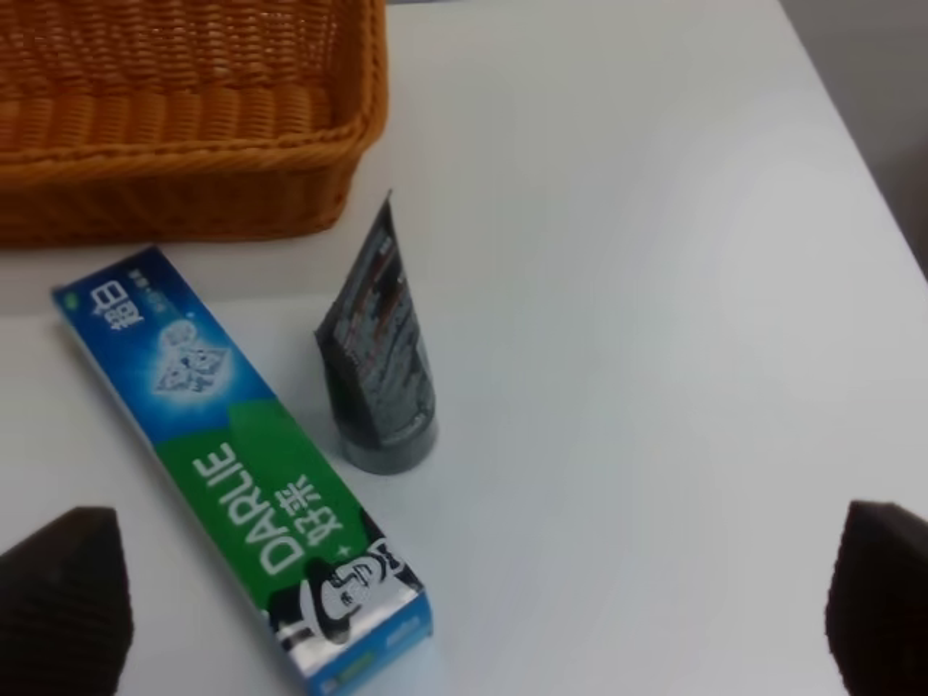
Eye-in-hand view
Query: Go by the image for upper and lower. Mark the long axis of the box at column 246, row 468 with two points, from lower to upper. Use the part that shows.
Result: column 386, row 670 and column 100, row 263
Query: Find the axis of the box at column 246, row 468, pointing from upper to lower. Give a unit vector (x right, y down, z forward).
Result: [0.61, 0.63, -0.48]
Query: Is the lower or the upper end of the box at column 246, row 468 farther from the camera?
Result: The upper end.
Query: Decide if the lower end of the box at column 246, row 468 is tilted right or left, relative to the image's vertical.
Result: Right.
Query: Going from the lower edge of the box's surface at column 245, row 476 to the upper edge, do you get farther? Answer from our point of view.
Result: Yes.
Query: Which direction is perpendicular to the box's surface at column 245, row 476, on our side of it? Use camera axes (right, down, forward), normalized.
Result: [0.00, -0.60, -0.80]
